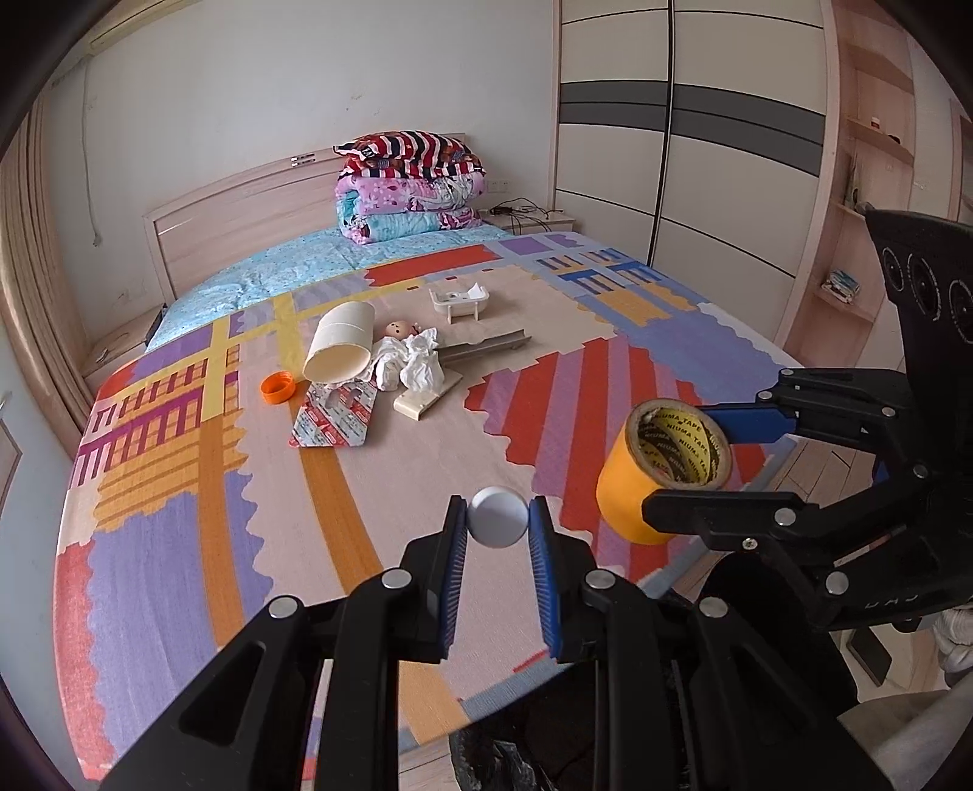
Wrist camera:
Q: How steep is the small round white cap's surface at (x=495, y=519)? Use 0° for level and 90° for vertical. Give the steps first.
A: Normal (right, down, forward): x=0.03, y=-0.13, z=-0.99
Up: x=0.00, y=-0.75, z=-0.66
Result: 41 degrees
